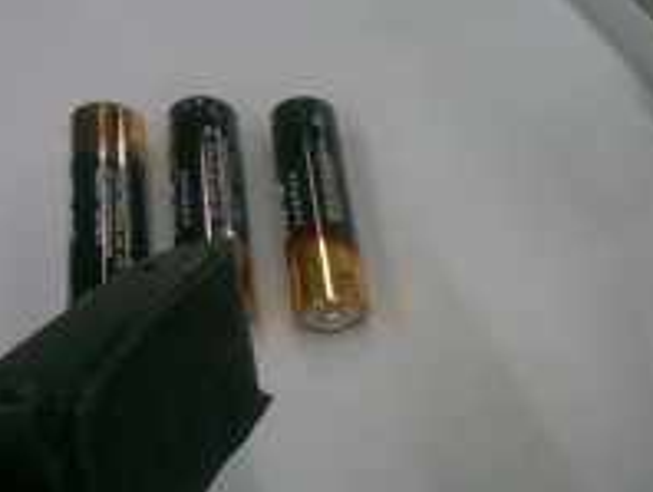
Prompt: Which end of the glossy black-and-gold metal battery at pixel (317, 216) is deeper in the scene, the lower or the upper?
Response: The upper end.

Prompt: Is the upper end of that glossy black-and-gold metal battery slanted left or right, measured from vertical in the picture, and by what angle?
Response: 9 degrees left.

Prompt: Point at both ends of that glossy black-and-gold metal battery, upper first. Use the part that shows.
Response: (297, 97) and (336, 329)

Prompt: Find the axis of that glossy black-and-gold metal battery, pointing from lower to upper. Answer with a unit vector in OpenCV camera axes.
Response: [-0.14, -0.87, 0.47]

